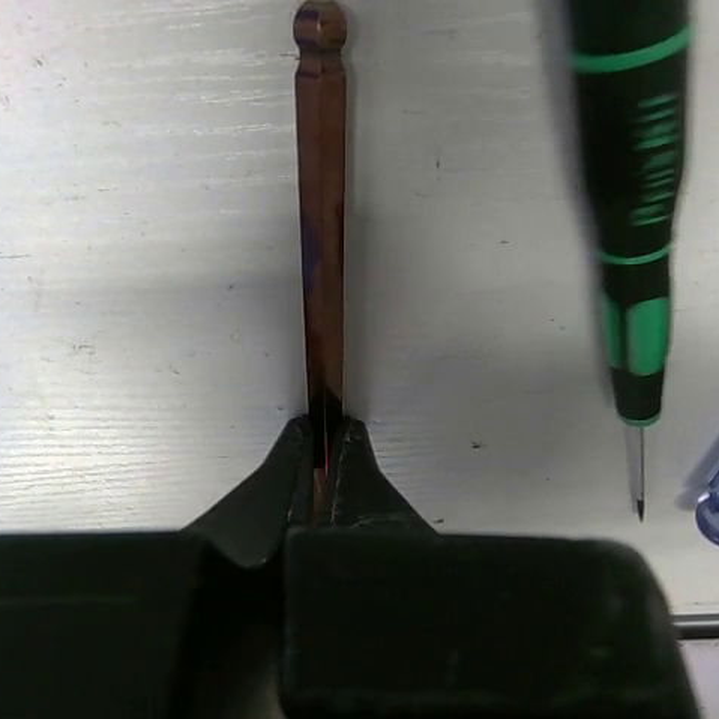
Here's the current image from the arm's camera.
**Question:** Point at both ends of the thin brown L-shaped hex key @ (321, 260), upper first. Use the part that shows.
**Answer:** (318, 0) and (325, 489)

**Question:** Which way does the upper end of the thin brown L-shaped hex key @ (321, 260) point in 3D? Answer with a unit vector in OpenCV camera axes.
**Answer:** [0.03, -0.78, -0.63]

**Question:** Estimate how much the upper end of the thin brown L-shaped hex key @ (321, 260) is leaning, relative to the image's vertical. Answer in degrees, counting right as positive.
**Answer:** -1

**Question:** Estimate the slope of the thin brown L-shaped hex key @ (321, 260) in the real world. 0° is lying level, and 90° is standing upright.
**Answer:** 1°

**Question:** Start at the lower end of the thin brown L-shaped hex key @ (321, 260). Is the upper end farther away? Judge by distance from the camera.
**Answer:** no

